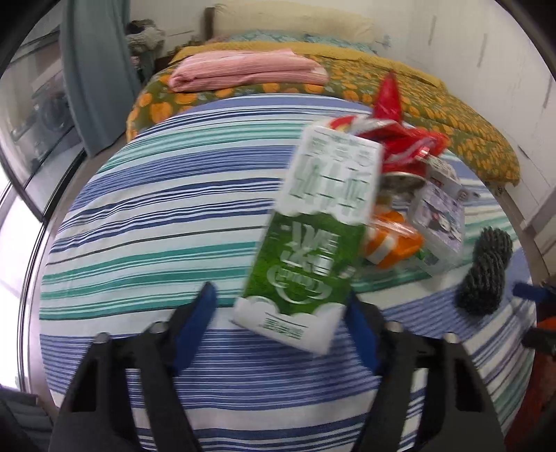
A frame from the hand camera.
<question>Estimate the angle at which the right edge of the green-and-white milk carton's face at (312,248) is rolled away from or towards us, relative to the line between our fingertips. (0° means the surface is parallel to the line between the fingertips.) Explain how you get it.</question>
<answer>Normal (right, down, forward): x=-0.12, y=-0.29, z=-0.95
Line between the fingertips: x=1.00, y=0.01, z=0.02
Result: 8° towards</answer>
